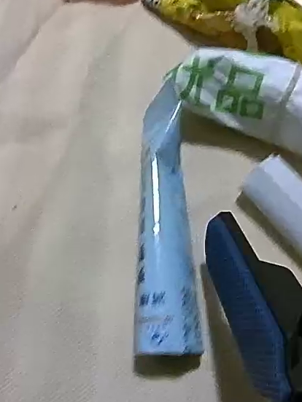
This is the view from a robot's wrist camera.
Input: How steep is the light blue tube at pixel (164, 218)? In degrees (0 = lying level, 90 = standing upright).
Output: 2 deg
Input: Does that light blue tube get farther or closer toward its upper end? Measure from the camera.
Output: Farther
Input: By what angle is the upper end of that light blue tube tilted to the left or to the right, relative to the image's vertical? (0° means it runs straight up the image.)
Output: Left by 1 deg
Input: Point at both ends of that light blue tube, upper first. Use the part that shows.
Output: (158, 78) and (165, 356)
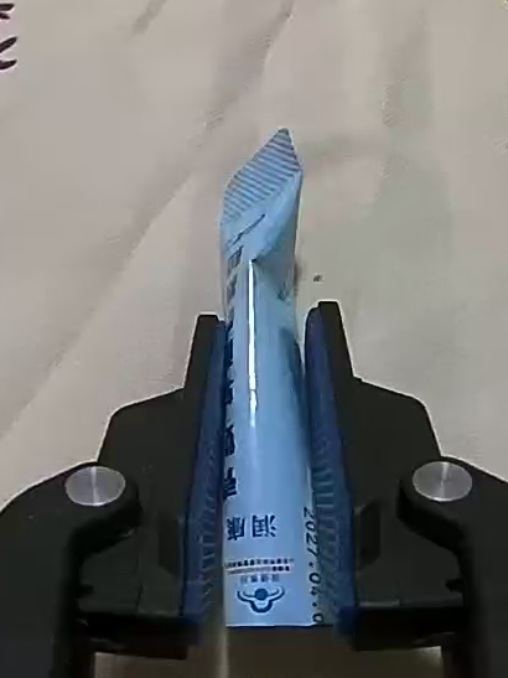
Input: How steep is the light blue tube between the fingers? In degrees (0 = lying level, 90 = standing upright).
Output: 14 deg
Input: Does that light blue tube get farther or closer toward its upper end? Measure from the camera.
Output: Farther
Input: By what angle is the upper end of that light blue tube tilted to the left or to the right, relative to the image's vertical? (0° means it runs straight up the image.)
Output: Left by 2 deg
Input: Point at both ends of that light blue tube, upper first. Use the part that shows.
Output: (255, 131) and (271, 627)
